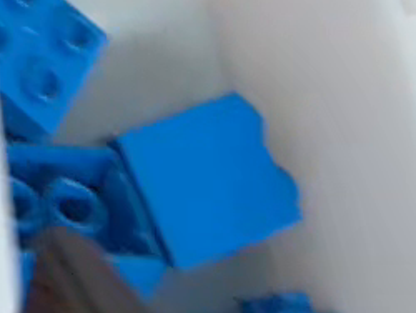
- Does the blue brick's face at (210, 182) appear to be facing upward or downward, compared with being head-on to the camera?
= Upward.
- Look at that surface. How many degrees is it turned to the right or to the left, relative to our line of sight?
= To the right by 28°.
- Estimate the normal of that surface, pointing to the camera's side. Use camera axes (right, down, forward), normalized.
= x=0.45, y=-0.24, z=-0.86
